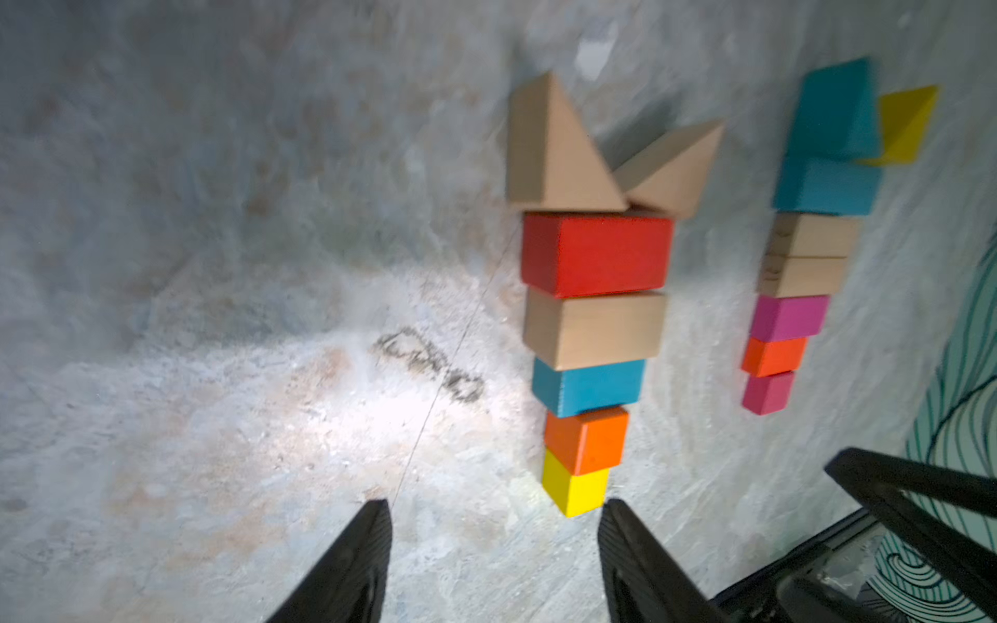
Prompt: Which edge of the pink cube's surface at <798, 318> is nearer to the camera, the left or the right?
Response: left

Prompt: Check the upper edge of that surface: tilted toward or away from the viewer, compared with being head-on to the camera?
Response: toward

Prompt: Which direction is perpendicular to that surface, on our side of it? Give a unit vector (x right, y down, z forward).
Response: x=0.40, y=0.27, z=-0.88

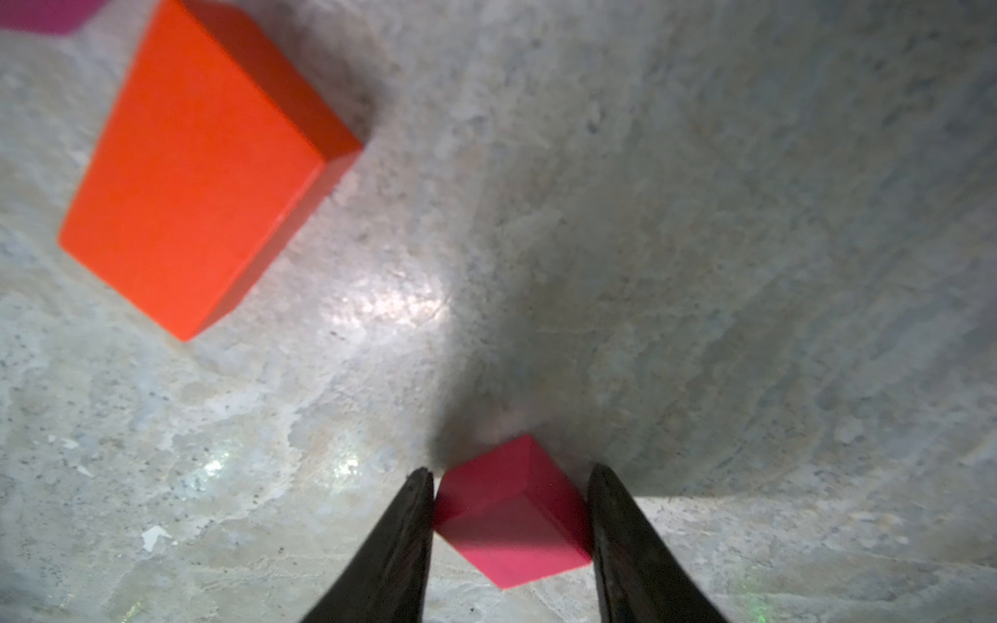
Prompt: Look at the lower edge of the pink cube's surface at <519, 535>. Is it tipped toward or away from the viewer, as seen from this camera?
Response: away

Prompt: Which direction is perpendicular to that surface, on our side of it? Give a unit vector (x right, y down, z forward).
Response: x=-0.11, y=0.48, z=-0.87

